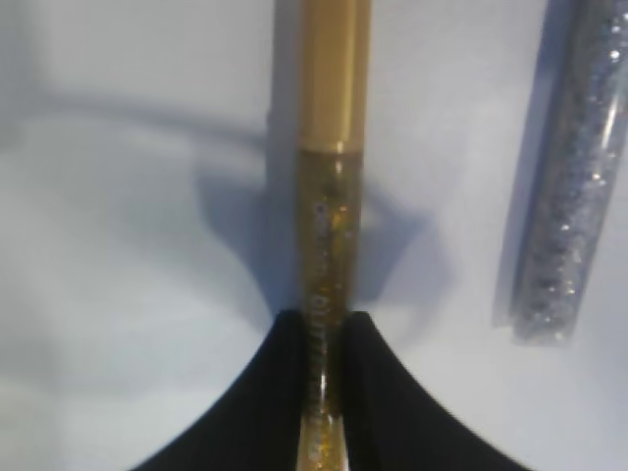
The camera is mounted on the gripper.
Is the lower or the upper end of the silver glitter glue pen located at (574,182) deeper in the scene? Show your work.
Ends: lower (537,346); upper (614,0)
Axis, upper to lower (right, down, forward): (-0.01, 0.91, 0.41)
Result: Lower
